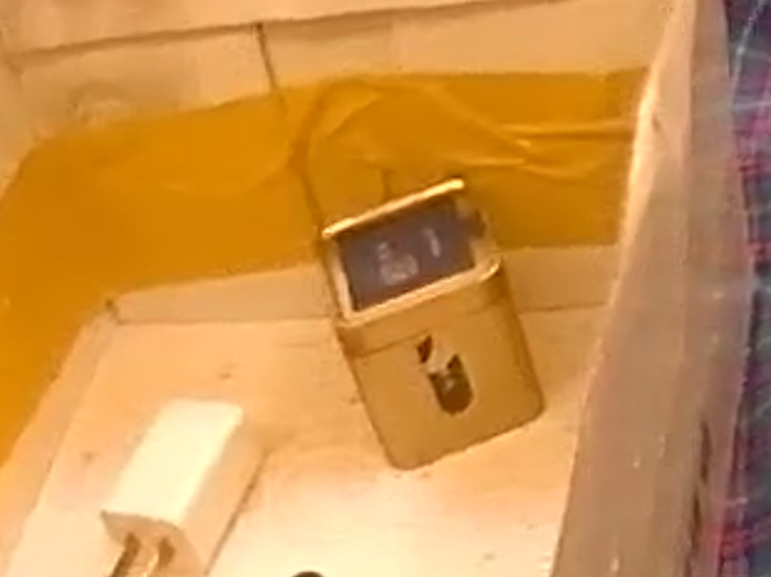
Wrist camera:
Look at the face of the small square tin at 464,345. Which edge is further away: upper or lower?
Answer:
lower
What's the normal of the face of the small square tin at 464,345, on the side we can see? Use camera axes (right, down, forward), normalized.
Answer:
[0.14, 0.54, -0.83]
